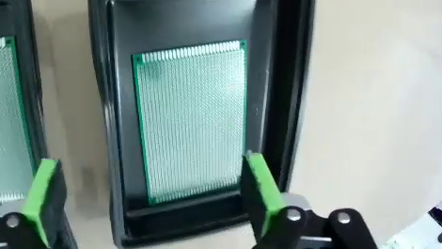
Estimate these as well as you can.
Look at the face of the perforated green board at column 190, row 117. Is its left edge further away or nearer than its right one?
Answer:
nearer
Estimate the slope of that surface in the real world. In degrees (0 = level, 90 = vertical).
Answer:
1°
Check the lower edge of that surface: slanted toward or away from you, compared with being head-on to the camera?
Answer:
away from me
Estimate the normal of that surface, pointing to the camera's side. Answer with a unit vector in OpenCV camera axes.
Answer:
[0.40, 0.43, -0.81]
